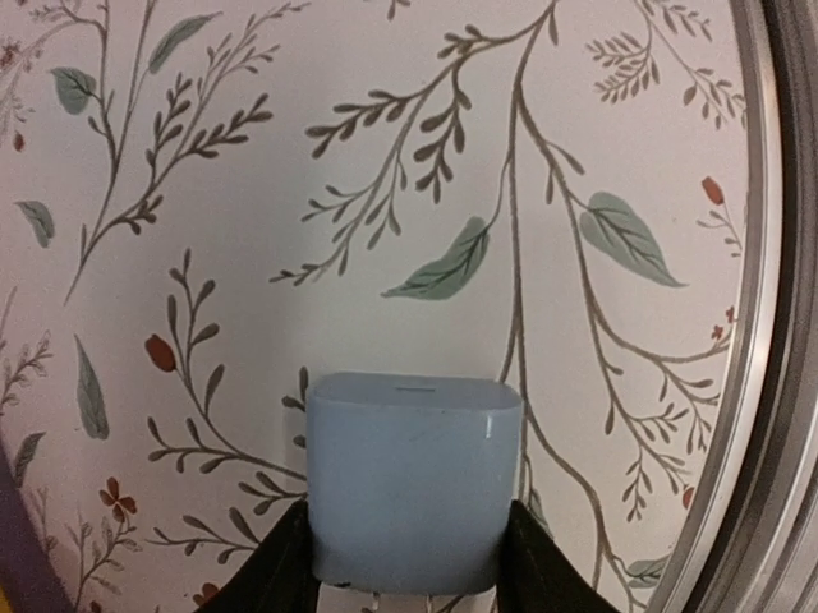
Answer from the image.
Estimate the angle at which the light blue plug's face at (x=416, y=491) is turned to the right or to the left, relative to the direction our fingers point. Left by 2 degrees.
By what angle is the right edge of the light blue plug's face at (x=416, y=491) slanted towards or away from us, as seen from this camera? Towards by 1 degree.
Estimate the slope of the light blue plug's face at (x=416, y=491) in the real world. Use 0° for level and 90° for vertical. 1 degree.
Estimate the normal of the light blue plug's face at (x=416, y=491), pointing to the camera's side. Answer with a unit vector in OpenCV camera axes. x=-0.02, y=0.02, z=-1.00
